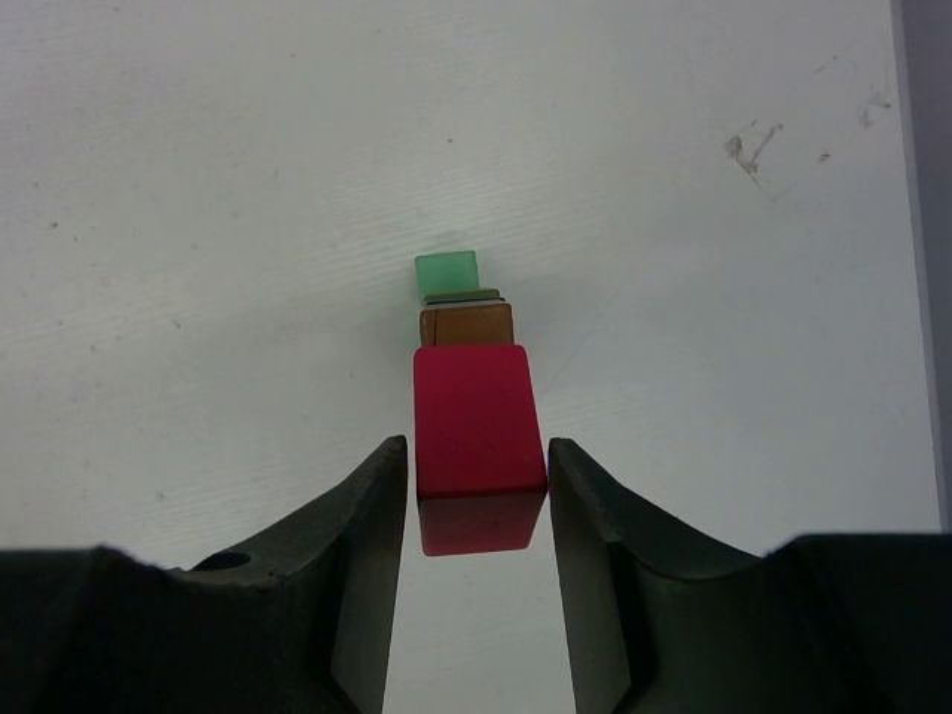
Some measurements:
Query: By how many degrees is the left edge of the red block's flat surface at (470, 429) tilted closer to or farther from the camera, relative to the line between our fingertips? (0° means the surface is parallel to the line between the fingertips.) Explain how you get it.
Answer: Normal (right, down, forward): x=0.01, y=-0.56, z=-0.83
Line between the fingertips: x=1.00, y=0.00, z=-0.02
Result: Closer to the camera by 2°.
